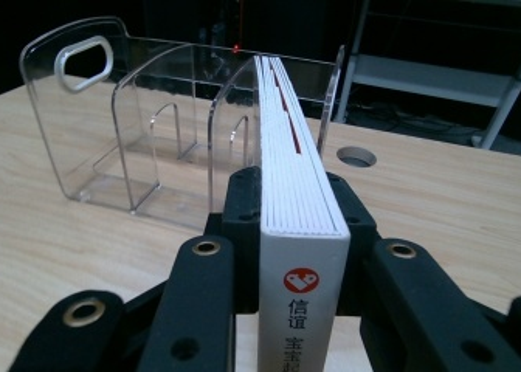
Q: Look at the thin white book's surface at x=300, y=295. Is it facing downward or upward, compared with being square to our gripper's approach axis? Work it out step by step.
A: Normal (right, down, forward): (0.02, 0.44, -0.90)
Fingers: (-0.01, -0.31, 0.95)
Result: downward
